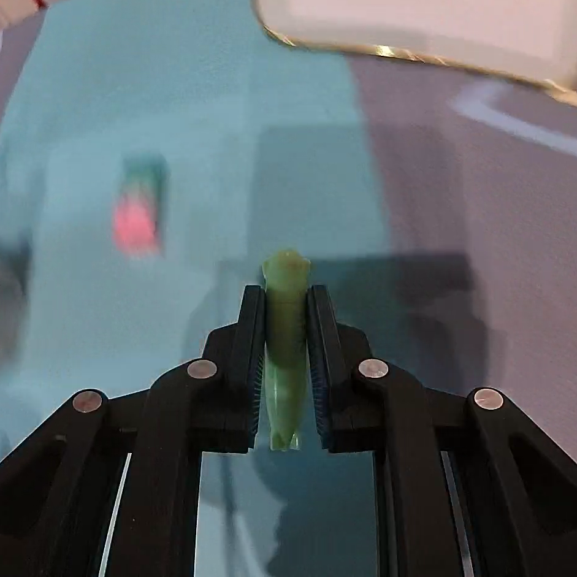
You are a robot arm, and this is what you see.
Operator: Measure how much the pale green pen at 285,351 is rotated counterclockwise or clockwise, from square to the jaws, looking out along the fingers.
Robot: 0°
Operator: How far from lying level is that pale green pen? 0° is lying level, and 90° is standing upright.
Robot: 10°
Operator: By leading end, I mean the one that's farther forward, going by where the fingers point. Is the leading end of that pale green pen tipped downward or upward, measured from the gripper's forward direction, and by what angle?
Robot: upward by 62°
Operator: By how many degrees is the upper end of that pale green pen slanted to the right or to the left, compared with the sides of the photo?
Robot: 0°
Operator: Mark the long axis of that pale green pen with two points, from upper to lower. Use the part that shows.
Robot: 286,249 and 285,451
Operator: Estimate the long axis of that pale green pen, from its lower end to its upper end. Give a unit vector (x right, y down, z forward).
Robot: [0.00, -1.00, 0.00]
